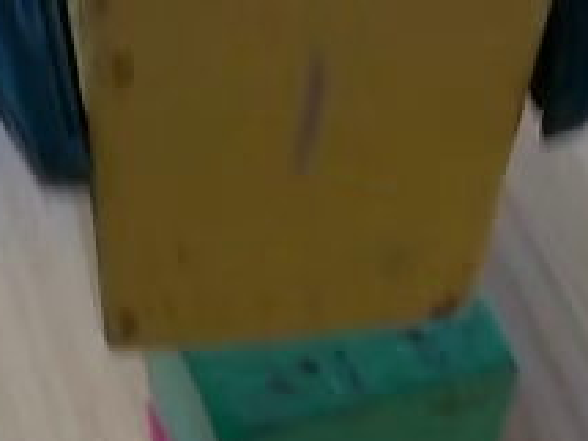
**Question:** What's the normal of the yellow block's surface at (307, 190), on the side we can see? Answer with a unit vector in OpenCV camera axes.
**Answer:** x=0.25, y=0.49, z=-0.83

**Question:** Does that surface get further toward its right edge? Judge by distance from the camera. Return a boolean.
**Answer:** true

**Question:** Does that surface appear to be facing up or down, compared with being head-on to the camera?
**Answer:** down

